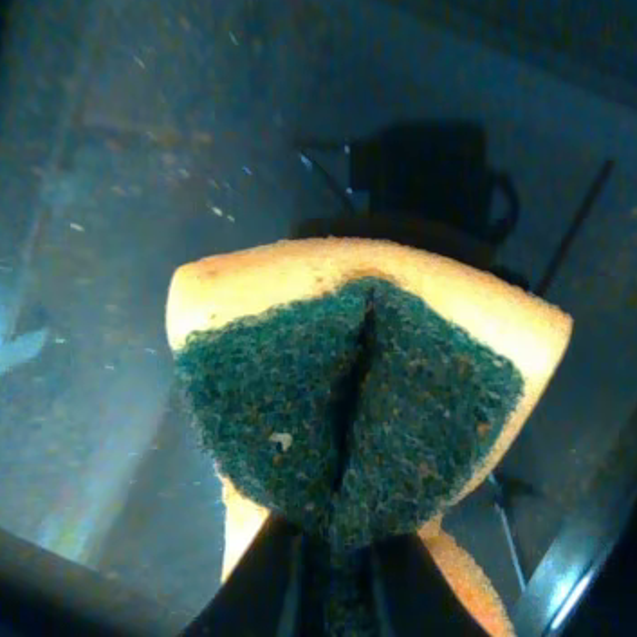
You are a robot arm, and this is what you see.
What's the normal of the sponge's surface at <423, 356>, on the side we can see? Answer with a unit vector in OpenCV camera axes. (-0.04, -0.12, -0.99)
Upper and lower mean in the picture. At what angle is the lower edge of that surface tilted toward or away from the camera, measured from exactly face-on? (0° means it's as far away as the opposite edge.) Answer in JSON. {"direction": "toward", "degrees": 4}
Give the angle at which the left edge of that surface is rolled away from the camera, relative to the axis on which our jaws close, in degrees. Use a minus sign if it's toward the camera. 1
